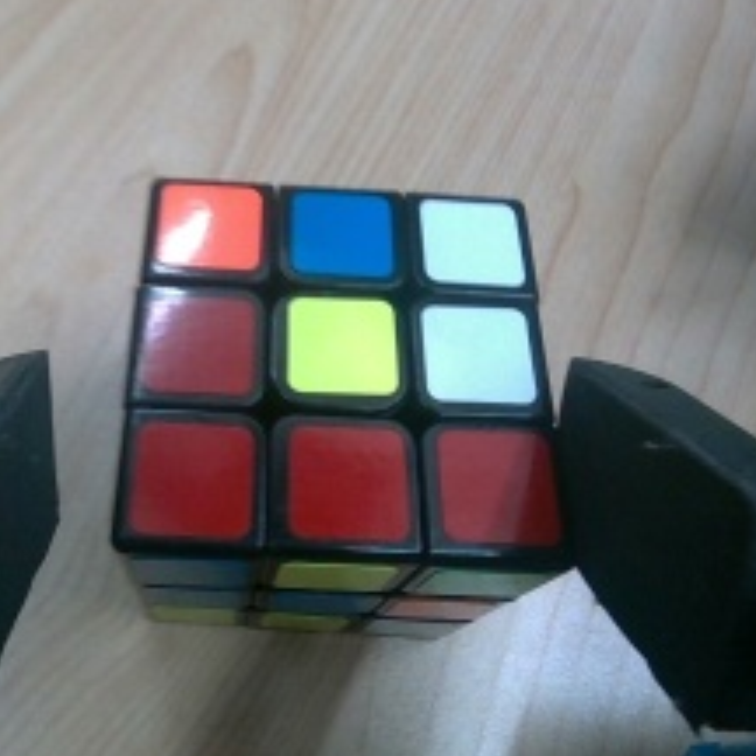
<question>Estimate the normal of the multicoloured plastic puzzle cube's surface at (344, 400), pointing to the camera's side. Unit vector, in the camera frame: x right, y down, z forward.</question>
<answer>(0.18, -0.43, -0.88)</answer>
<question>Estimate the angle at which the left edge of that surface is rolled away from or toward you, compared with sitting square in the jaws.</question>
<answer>1 degree toward</answer>
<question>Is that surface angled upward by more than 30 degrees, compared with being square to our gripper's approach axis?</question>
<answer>yes</answer>
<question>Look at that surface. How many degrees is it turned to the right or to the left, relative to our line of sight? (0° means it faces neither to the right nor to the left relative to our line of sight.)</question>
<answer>9 degrees right</answer>
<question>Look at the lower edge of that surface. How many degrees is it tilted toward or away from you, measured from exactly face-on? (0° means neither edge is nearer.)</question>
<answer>24 degrees toward</answer>
